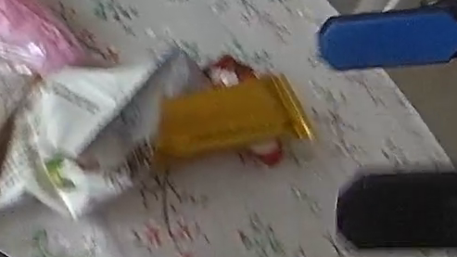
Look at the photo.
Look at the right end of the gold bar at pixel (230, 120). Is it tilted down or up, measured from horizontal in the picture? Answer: up
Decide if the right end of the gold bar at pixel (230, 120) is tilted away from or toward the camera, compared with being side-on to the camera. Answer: away
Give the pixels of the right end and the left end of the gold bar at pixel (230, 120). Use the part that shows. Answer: (309, 102) and (150, 137)
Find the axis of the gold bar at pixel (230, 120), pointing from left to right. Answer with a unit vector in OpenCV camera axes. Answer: (0.88, -0.17, 0.44)
